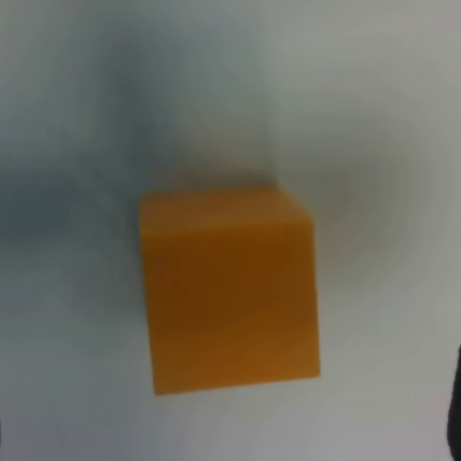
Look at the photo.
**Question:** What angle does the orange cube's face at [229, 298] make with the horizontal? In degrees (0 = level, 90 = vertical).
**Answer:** 3 degrees

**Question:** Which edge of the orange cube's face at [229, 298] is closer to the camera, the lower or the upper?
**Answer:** Upper

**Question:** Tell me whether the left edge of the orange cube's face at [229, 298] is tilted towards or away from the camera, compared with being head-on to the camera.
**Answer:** Towards

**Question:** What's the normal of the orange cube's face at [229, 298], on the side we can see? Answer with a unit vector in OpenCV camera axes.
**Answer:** [0.19, 0.22, -0.96]

